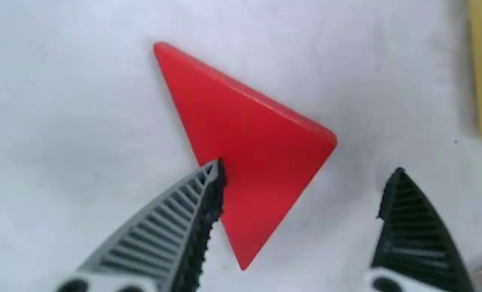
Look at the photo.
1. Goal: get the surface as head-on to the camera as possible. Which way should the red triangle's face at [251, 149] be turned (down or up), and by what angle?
turn it up by 31 degrees
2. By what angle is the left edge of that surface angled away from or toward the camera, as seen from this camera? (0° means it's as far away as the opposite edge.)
away by 7 degrees
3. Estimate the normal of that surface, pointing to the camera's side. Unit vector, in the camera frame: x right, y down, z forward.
x=-0.13, y=0.50, z=-0.85
